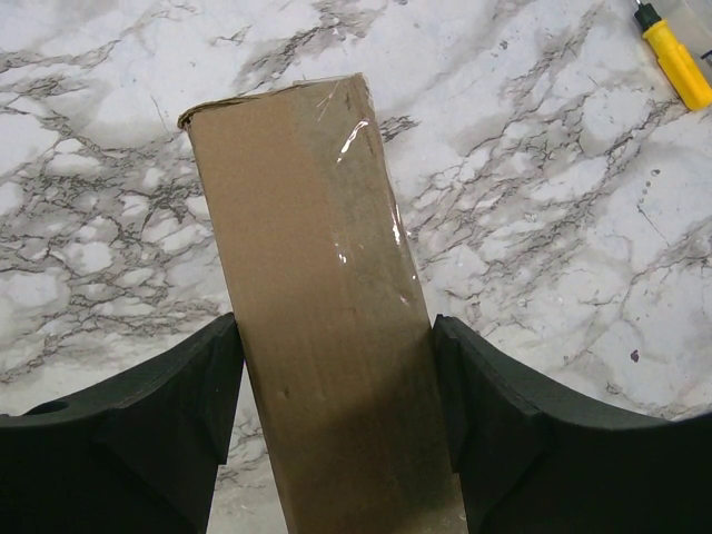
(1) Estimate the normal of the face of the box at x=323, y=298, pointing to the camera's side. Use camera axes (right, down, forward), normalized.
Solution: x=0.07, y=-0.10, z=-0.99
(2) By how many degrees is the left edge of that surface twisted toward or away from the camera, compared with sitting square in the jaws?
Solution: 4° toward.
